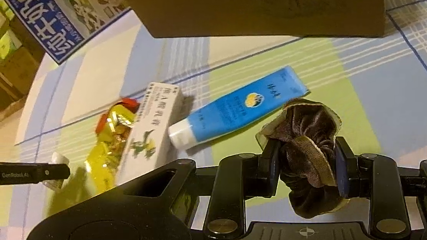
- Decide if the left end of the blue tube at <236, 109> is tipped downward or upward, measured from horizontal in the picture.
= Down.
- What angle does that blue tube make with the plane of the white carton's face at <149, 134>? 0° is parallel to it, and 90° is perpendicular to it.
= 4°.
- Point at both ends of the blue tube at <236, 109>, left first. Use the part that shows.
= <172, 142> and <301, 76>
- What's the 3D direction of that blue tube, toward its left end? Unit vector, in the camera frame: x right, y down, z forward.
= [-0.89, 0.45, -0.05]
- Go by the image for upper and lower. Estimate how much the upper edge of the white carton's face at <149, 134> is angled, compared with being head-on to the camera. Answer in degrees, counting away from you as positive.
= 30
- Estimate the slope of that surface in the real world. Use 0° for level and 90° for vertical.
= 19°.
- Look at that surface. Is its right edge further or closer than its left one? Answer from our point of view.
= Closer.
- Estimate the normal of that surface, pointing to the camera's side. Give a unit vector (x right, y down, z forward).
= [-0.14, -0.51, -0.85]
